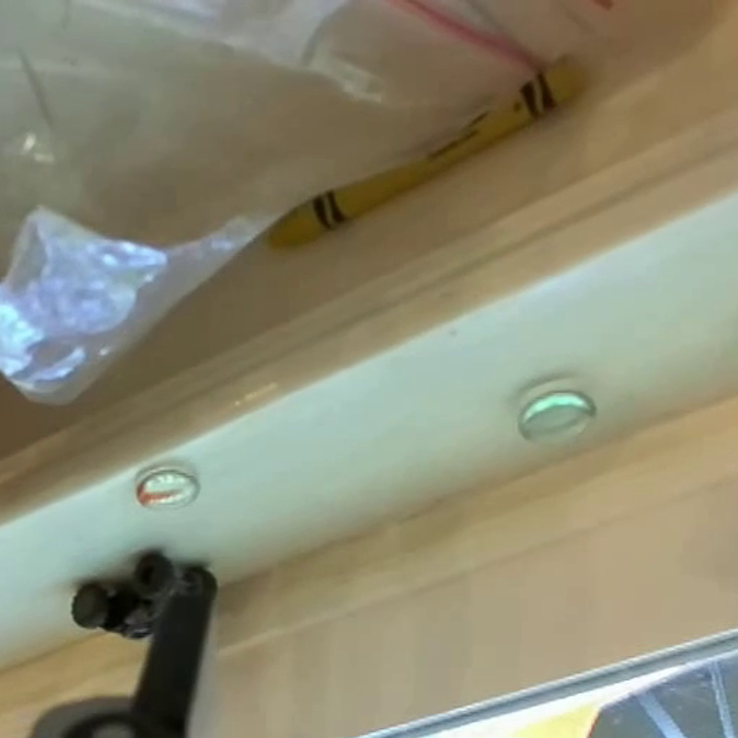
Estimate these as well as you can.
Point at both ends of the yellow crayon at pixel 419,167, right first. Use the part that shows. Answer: 584,81 and 267,246
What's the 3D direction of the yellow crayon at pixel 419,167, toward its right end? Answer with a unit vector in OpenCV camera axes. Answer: x=0.87, y=-0.38, z=-0.31
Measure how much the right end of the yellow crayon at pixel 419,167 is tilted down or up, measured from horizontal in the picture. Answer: 27 degrees up
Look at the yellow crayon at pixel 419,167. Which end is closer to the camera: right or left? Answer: right
